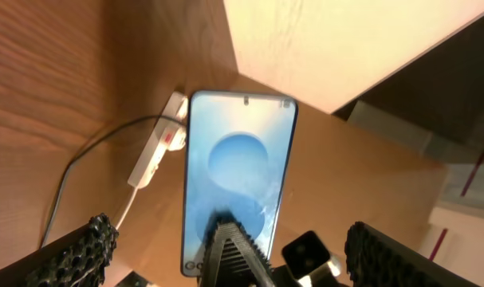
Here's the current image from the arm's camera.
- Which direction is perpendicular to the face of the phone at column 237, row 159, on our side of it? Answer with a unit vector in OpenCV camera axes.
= [0.16, 0.35, -0.92]
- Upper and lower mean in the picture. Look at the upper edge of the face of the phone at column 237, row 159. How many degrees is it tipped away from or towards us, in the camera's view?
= 24° towards us
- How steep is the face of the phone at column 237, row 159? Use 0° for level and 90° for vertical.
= 68°
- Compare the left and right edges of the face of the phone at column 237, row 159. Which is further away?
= the right edge
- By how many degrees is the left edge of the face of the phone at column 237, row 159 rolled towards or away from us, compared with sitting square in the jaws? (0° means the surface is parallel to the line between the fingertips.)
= 7° towards us
